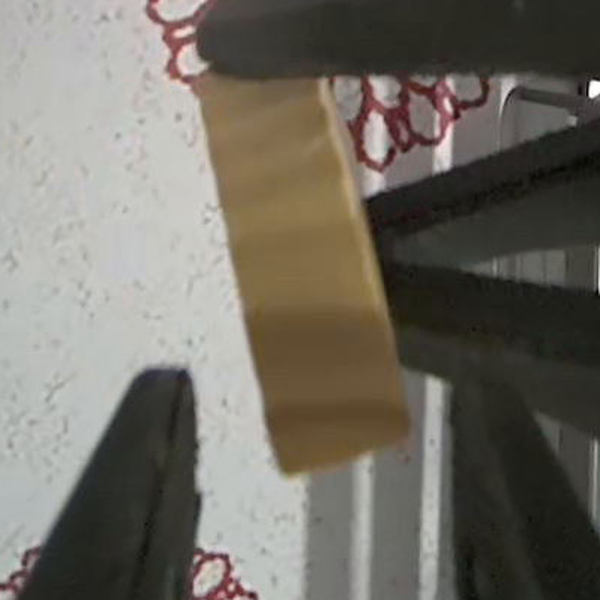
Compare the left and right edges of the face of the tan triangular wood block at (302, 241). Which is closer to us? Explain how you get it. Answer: Normal (right, down, forward): x=-0.23, y=-0.10, z=-0.97
Result: right
